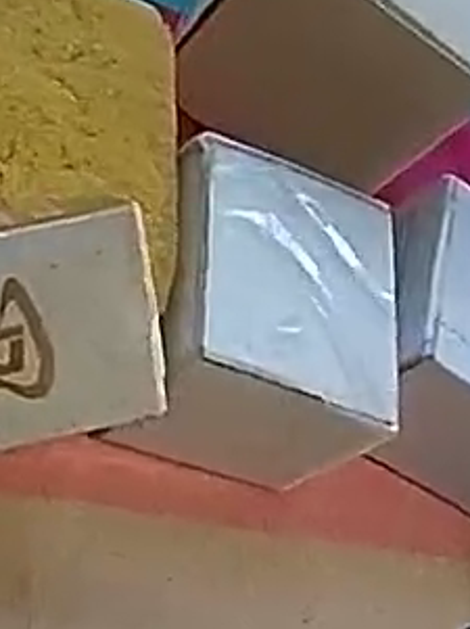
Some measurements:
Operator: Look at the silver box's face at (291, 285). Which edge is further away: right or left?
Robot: Right.
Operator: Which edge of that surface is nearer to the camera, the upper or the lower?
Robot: Lower.
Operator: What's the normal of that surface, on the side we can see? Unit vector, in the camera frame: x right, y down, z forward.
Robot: [0.56, -0.39, -0.73]
